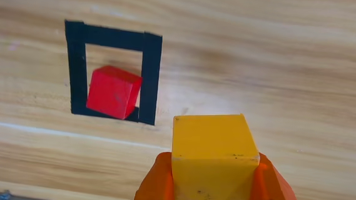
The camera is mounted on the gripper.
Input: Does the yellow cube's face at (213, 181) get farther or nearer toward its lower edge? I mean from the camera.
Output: farther
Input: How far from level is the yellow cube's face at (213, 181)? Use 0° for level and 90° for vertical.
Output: 12 deg
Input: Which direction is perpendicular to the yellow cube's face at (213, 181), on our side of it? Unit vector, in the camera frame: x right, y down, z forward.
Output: [-0.05, 0.45, -0.89]
